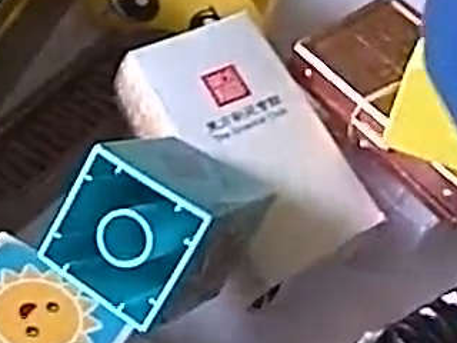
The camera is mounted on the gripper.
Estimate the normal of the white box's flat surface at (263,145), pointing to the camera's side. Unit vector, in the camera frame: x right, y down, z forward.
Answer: (0.37, -0.44, -0.82)
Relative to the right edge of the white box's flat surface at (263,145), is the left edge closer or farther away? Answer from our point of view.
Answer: closer
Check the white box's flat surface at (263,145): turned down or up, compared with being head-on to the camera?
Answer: up
